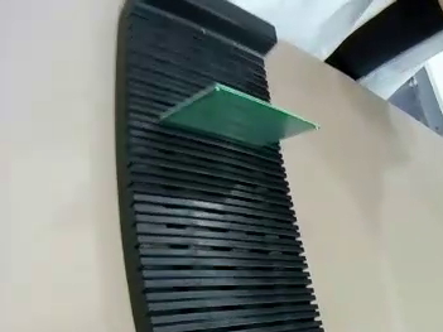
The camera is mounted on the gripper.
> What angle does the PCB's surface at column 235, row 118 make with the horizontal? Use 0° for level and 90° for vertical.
78 deg
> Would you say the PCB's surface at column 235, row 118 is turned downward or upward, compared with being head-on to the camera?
Down
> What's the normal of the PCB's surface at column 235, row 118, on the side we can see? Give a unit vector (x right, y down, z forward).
[0.05, 0.96, -0.29]
